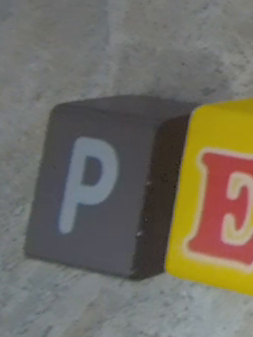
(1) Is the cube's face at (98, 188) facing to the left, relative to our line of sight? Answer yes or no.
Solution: yes
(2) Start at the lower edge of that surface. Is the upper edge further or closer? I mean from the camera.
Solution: closer
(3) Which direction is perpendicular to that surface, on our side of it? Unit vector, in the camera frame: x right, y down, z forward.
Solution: (-0.83, 0.13, -0.54)
